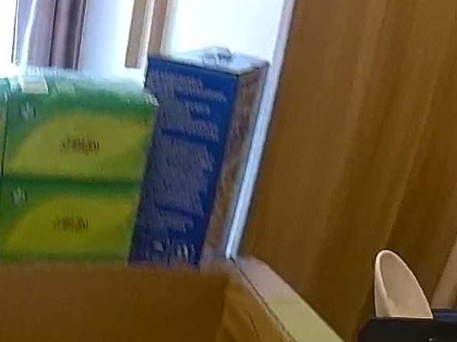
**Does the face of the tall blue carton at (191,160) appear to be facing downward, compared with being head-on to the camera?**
Yes

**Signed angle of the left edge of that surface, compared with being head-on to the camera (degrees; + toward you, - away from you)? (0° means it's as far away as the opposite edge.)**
-10

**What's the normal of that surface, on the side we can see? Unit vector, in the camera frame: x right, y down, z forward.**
(-0.11, 0.25, -0.96)

